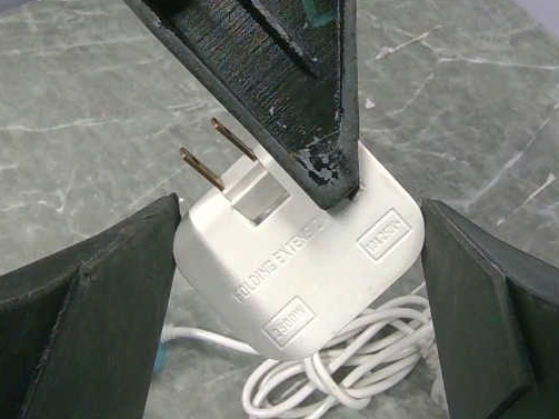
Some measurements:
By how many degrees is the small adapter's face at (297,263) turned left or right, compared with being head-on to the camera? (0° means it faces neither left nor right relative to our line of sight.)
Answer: 3 deg left.
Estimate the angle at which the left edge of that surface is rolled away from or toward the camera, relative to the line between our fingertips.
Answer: 1 deg toward the camera.
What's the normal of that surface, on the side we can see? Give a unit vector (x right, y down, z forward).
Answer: [-0.08, 0.07, -0.99]
